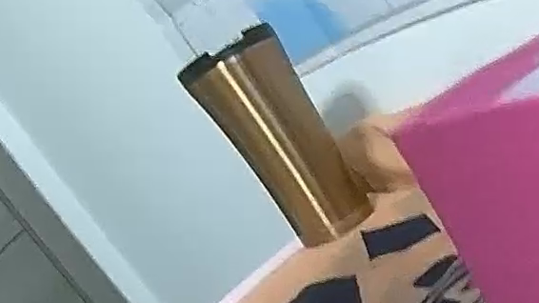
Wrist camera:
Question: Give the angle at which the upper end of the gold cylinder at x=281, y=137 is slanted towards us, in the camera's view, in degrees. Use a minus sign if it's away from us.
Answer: 8

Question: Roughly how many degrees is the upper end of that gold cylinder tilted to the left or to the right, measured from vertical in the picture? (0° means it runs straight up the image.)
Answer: 36 degrees to the left

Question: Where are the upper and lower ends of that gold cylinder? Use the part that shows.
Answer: x=213, y=47 and x=347, y=231

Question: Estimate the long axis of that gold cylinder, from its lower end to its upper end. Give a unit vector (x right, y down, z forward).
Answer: (-0.56, -0.81, -0.14)

